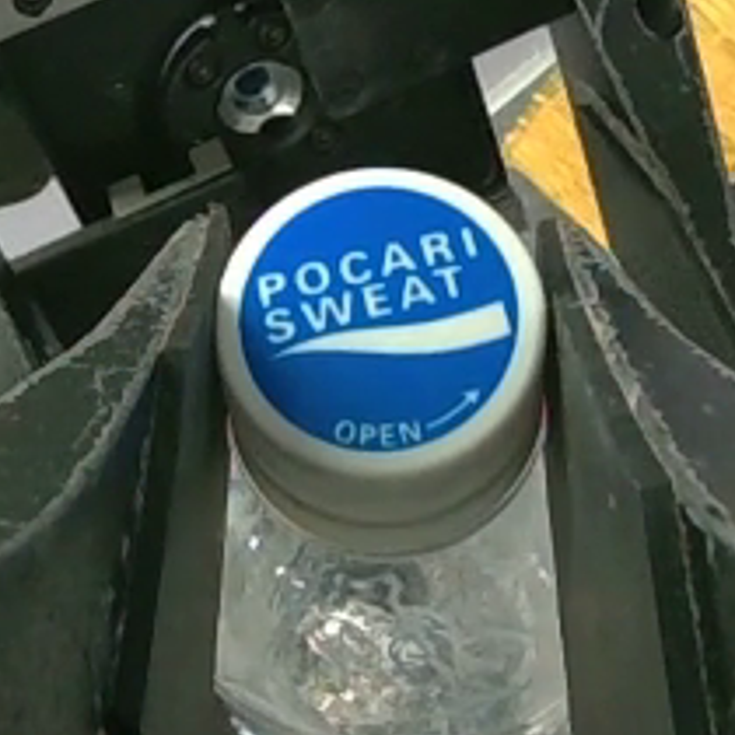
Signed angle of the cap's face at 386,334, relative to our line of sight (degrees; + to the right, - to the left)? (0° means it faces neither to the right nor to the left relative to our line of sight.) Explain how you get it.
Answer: Normal (right, down, forward): x=0.00, y=-0.28, z=-0.96
Result: 1
